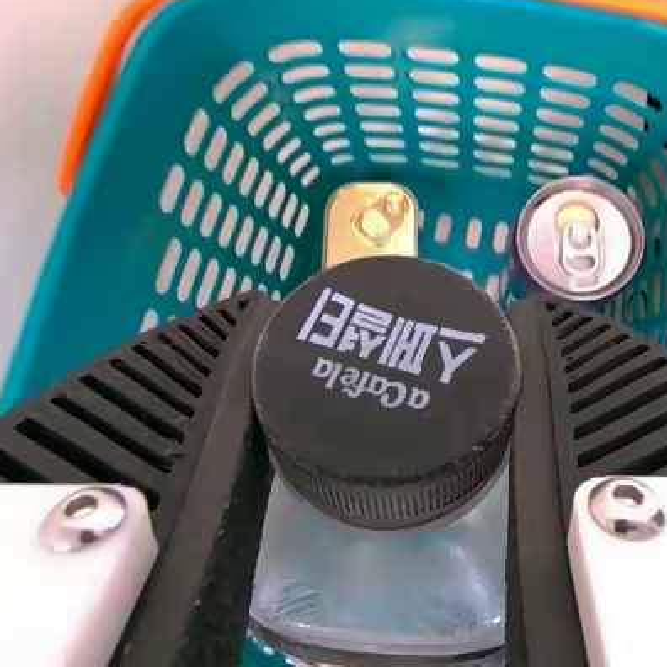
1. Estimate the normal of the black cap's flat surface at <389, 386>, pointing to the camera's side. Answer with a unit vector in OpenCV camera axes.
x=-0.13, y=-0.54, z=-0.83
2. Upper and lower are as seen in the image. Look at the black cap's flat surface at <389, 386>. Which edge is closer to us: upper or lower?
Lower.
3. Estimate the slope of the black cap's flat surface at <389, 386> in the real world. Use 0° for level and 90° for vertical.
26 degrees.
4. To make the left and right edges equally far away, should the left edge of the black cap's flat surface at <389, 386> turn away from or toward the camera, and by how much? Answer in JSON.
{"turn": "toward", "degrees": 4}
